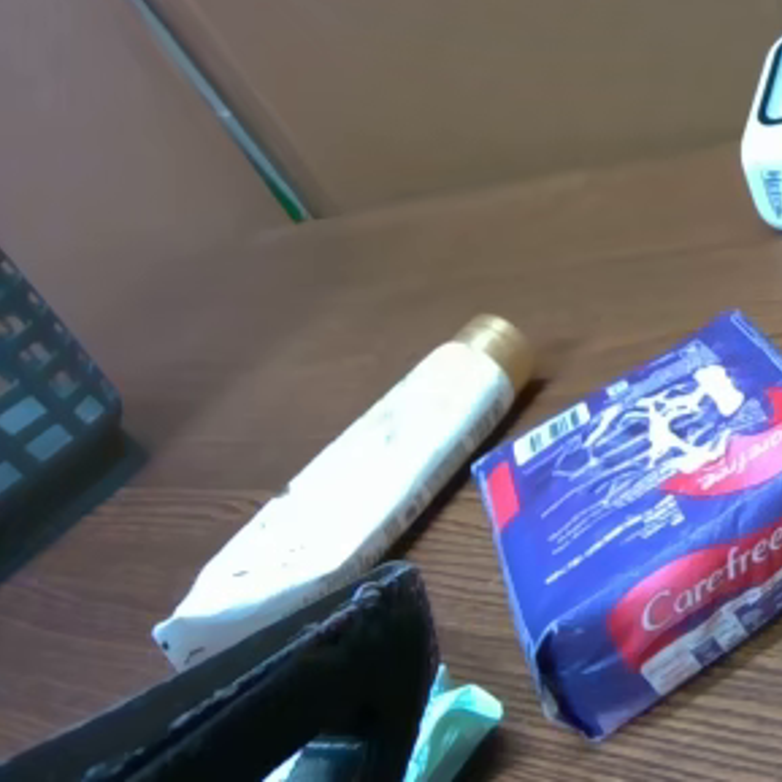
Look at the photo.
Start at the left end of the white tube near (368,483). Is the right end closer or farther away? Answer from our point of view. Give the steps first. Ends: right (525,338); left (171,662)
Axis, left to right (right, down, forward): (0.67, -0.62, 0.42)
Result: Farther away.
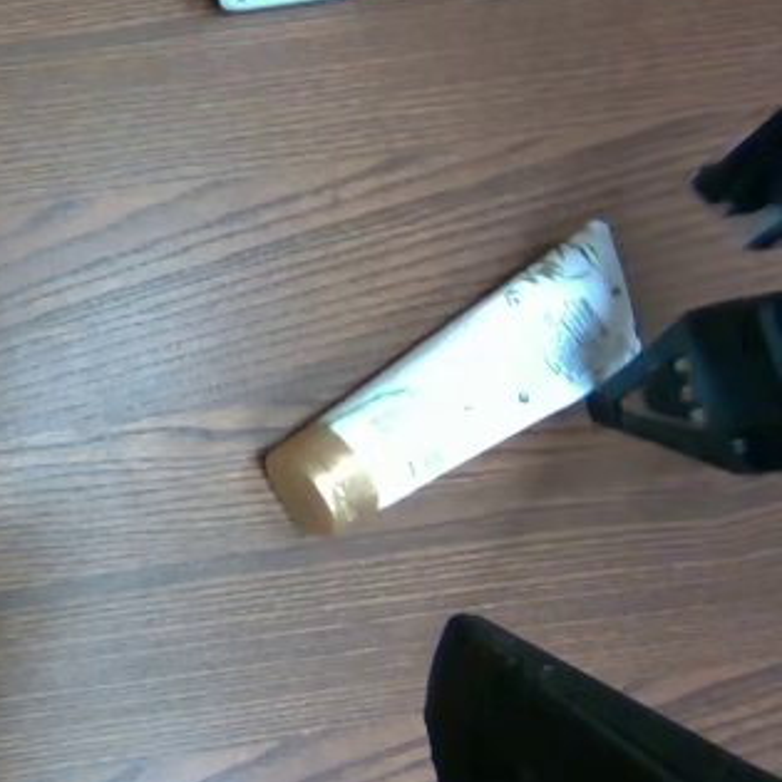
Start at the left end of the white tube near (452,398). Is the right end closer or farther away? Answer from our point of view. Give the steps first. Ends: right (646,261); left (290,512)
Axis, left to right (right, down, forward): (0.67, -0.51, 0.53)
Result: Farther away.
